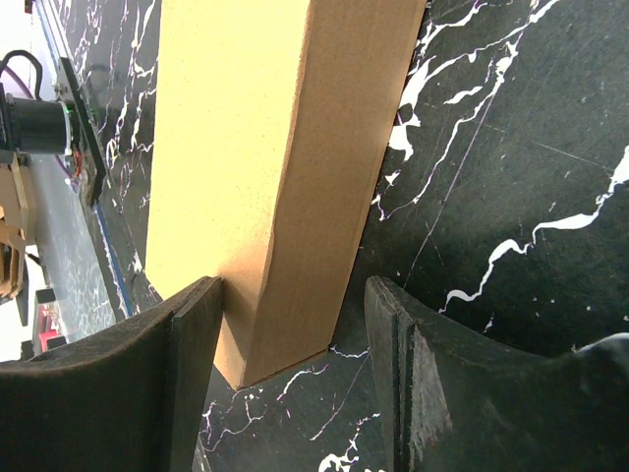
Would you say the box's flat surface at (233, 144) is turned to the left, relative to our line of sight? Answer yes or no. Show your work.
Normal (right, down, forward): (-0.70, 0.12, -0.70)
Result: yes
